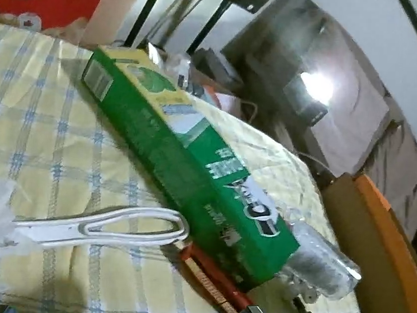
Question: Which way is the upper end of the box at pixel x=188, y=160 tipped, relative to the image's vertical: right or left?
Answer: Left

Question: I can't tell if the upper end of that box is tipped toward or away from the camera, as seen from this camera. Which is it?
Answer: Away

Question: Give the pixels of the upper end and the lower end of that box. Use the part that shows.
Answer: x=99, y=48 and x=267, y=280

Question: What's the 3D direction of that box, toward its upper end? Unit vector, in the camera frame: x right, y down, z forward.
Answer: [-0.57, -0.78, 0.25]

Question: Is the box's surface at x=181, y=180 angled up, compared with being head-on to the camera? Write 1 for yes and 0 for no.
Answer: 0

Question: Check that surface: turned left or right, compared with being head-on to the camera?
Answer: Left

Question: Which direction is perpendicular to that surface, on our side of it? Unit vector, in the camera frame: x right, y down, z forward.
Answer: [-0.50, 0.12, -0.86]

